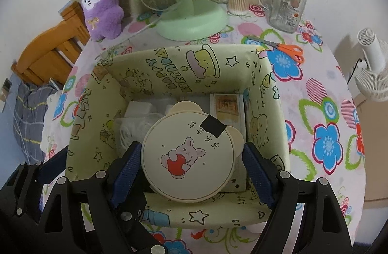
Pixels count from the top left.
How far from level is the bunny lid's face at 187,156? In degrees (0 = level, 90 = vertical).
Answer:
7°
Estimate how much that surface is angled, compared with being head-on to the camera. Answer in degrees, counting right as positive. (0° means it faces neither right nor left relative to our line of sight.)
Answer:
-3
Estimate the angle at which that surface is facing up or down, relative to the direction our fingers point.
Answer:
up by 43°
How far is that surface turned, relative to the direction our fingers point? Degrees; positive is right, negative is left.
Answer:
-2
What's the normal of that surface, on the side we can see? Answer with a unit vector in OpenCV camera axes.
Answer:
[-0.01, -0.33, -0.94]
